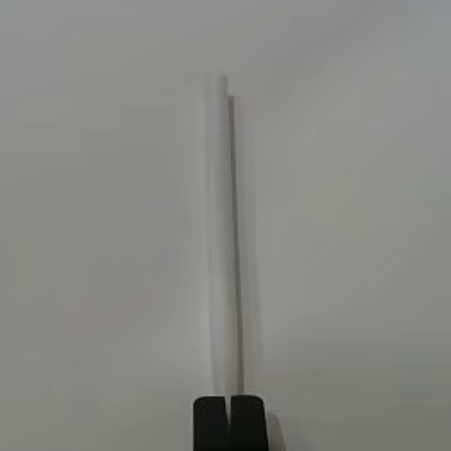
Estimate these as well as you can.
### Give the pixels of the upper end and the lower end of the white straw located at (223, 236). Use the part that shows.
(219, 75) and (228, 395)

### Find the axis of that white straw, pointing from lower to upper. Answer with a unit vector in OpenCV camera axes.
[-0.03, -0.83, 0.55]

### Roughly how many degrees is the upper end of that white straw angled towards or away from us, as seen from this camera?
away by 34 degrees

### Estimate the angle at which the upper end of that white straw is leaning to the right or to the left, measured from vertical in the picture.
left by 2 degrees

